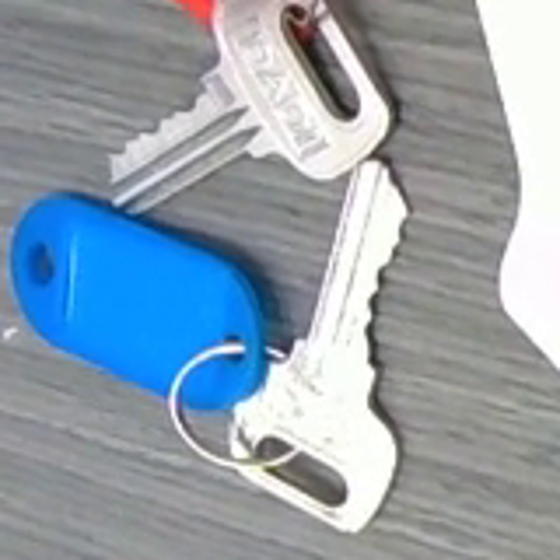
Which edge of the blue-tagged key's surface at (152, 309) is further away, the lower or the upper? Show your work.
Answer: Normal (right, down, forward): x=-0.76, y=0.08, z=-0.65
Result: lower
